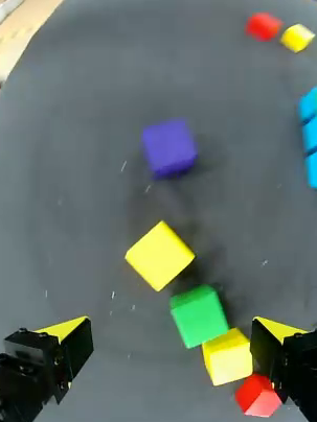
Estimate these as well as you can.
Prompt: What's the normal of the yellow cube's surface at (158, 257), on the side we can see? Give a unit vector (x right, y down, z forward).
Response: (0.00, -0.16, -0.99)

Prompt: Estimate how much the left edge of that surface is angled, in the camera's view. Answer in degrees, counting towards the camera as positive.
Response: 0

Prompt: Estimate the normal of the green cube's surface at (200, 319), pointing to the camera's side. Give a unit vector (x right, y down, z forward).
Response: (-0.04, -0.15, -0.99)

